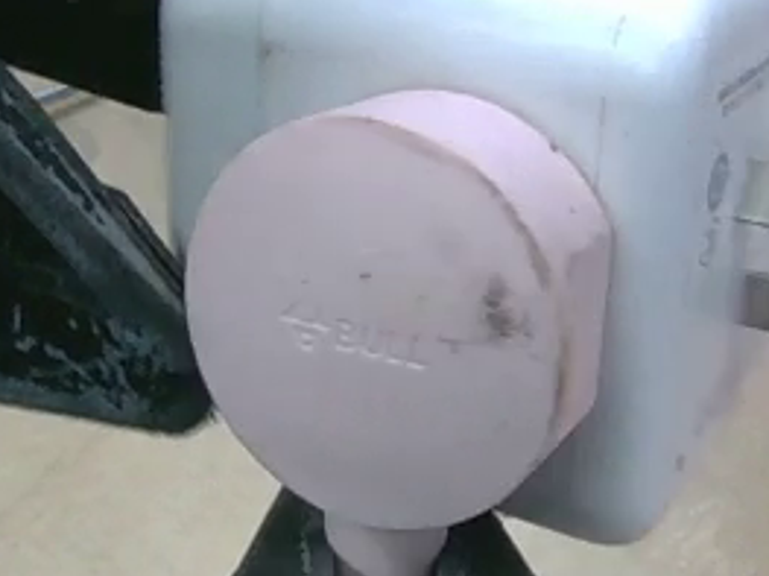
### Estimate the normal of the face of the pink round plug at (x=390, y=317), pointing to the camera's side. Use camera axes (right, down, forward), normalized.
[-0.37, 0.28, -0.89]

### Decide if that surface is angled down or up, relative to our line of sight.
down

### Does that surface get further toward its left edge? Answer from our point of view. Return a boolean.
true

